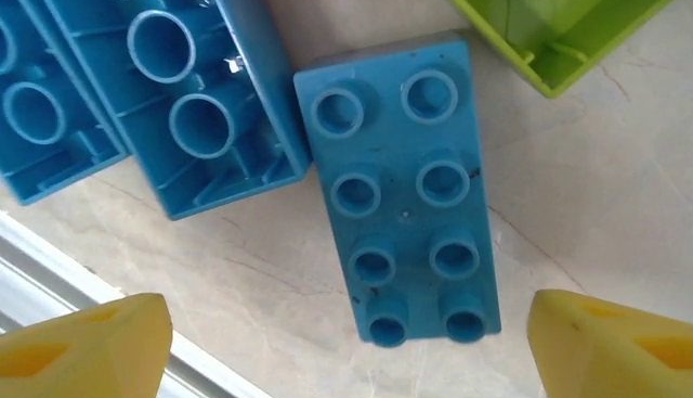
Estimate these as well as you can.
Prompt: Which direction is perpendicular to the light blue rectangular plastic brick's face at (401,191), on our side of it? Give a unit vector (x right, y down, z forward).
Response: (-0.13, 0.44, -0.89)

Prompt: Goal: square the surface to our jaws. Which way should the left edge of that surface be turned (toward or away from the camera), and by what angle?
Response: Turn it toward the camera by 8 deg

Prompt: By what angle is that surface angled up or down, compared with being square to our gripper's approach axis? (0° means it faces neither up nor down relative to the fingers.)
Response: Up by 6 deg

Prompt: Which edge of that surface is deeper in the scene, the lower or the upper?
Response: Lower

